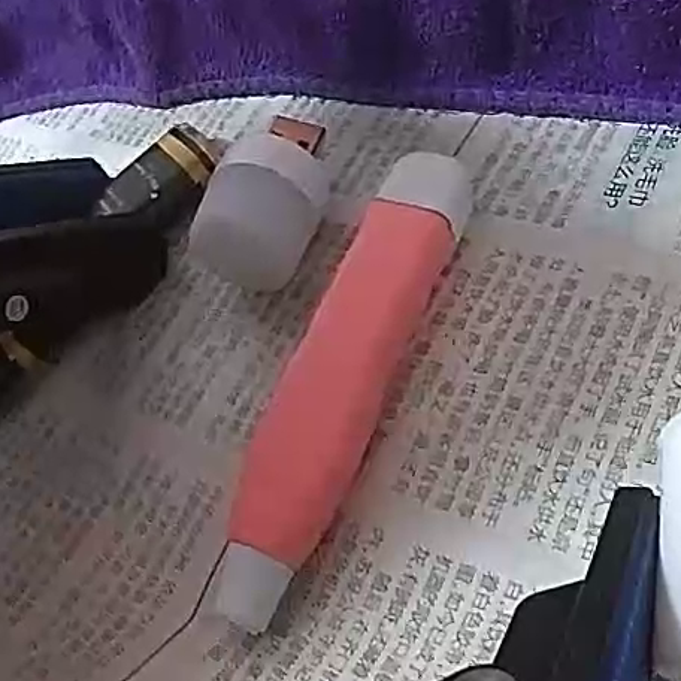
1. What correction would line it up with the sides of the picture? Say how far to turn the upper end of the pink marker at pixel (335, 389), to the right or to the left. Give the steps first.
Ends: upper (451, 157); lower (238, 627)
Result: Turn it 24 deg to the left.
